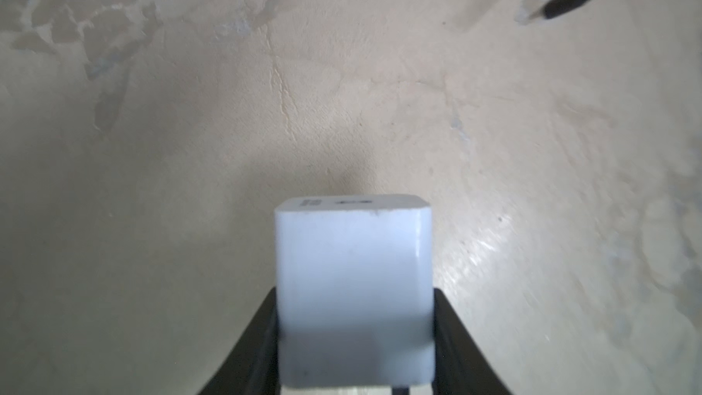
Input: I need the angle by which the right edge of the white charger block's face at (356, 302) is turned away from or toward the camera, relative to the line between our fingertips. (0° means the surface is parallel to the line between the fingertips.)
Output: Away by 5°
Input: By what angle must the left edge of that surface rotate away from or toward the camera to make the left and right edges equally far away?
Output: Turn it away from the camera by 5°
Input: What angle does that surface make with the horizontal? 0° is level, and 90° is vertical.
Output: 4°
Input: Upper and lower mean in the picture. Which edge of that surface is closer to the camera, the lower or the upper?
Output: Upper
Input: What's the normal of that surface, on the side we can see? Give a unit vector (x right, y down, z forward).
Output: (0.05, 0.13, -0.99)
